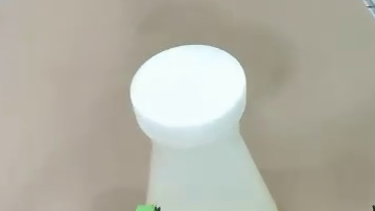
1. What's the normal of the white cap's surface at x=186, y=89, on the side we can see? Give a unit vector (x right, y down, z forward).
(-0.13, -0.63, -0.77)
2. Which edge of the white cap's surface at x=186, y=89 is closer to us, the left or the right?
the right edge
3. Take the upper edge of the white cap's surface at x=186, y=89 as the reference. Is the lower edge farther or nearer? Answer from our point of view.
nearer
